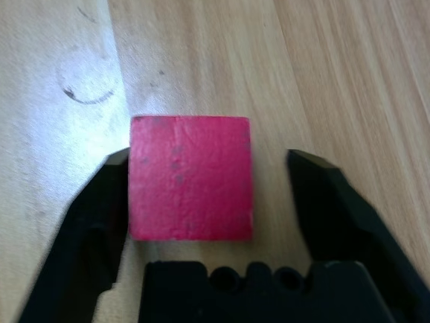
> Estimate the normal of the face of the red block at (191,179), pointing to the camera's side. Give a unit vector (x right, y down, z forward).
[0.13, -0.06, -0.99]
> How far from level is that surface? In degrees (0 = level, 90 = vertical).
4 degrees
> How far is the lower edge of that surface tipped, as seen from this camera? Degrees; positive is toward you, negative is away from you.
0
